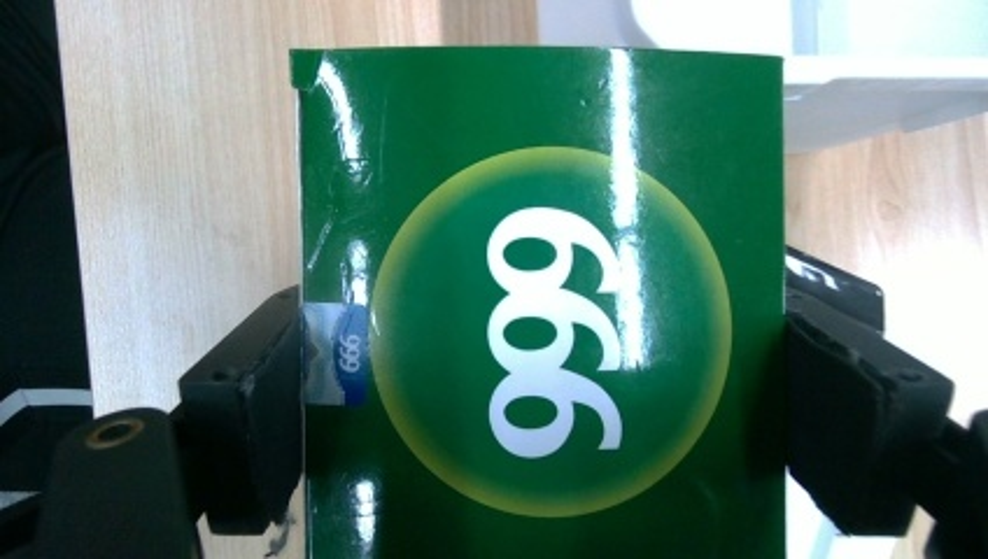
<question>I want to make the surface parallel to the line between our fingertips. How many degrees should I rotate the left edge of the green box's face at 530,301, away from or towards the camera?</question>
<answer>turn it away from the camera by 1°</answer>
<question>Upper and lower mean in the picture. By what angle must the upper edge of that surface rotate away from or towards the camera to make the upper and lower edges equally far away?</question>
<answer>turn it away from the camera by 5°</answer>
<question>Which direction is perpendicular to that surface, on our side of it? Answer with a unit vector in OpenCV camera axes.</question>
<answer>x=0.03, y=0.04, z=-1.00</answer>
